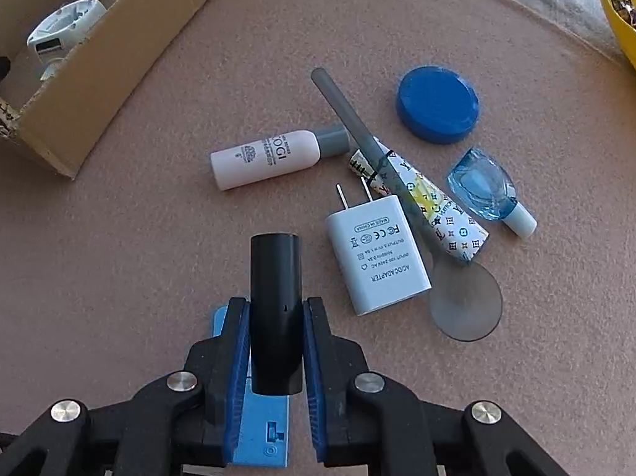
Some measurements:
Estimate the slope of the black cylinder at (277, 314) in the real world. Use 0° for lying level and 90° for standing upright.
9 deg.
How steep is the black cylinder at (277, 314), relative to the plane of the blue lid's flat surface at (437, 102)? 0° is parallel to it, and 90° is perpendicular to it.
7 deg.
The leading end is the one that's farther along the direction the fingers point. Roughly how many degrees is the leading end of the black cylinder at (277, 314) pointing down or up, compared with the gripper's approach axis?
Up by 64 deg.
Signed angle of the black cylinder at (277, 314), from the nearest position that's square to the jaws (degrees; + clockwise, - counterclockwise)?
2
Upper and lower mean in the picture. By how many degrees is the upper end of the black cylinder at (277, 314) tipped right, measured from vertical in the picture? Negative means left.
2
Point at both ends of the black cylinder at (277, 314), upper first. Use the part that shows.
(280, 233) and (275, 394)
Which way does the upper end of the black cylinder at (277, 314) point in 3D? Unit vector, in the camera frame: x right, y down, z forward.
x=0.01, y=-0.99, z=0.12
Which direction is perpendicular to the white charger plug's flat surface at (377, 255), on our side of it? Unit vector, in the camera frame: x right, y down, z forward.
x=0.02, y=-0.26, z=-0.96
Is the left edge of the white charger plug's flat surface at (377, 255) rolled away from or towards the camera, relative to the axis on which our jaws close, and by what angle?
Away by 5 deg.
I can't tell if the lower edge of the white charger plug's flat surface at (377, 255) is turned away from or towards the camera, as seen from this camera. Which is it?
Towards.
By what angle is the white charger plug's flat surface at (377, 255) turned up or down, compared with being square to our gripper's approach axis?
Up by 34 deg.
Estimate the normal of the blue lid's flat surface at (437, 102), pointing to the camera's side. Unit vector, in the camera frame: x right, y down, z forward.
x=-0.01, y=-0.25, z=-0.97
